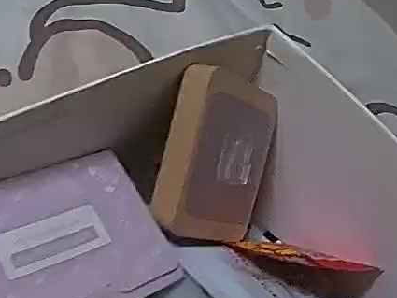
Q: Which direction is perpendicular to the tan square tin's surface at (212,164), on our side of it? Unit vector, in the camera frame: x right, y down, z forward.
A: x=0.74, y=0.16, z=-0.65
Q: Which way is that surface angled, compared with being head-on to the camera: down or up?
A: Down
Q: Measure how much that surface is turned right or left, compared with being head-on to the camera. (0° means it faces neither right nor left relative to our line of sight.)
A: Right by 50 degrees
